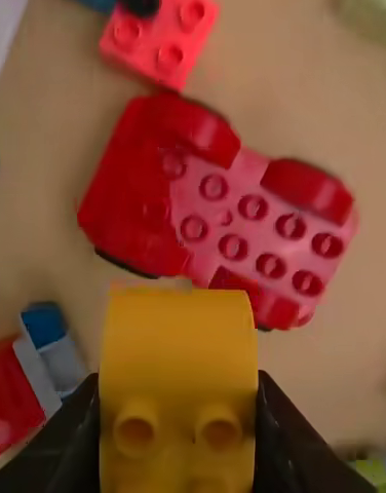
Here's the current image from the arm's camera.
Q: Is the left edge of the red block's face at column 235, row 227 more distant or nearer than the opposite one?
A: Nearer.
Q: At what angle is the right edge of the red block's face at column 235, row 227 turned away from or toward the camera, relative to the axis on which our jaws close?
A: Away from the camera by 5°.
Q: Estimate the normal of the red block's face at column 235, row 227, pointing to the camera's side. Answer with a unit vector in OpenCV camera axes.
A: x=0.15, y=0.15, z=-0.98
